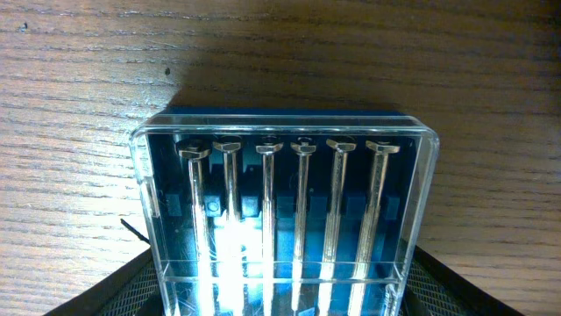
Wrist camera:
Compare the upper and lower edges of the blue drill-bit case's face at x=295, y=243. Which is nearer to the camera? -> upper
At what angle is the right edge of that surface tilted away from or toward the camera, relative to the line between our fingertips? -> 0 deg
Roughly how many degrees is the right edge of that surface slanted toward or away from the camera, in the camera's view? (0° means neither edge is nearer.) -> away by 3 deg
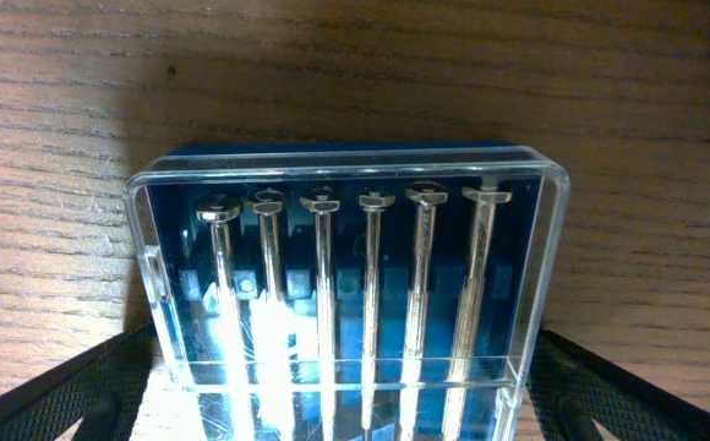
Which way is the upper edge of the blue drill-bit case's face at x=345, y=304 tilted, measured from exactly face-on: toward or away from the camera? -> toward
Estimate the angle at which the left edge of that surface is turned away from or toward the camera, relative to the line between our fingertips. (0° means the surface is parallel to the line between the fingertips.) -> 0 deg
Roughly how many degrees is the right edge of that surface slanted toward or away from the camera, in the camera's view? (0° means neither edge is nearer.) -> away by 2 deg
